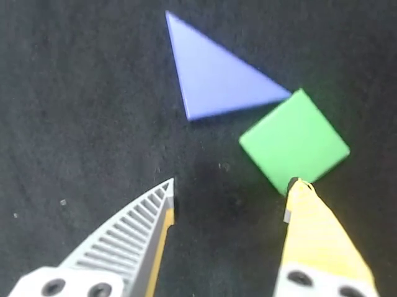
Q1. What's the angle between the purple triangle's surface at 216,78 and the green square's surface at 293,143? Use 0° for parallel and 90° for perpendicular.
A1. 2 degrees

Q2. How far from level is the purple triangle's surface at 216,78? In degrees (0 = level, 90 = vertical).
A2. 0 degrees

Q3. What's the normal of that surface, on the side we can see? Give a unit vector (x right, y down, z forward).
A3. x=-0.02, y=0.08, z=-1.00

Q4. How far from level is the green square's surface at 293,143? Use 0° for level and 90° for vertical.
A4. 2 degrees

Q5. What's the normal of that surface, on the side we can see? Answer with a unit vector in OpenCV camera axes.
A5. x=-0.04, y=0.12, z=-0.99

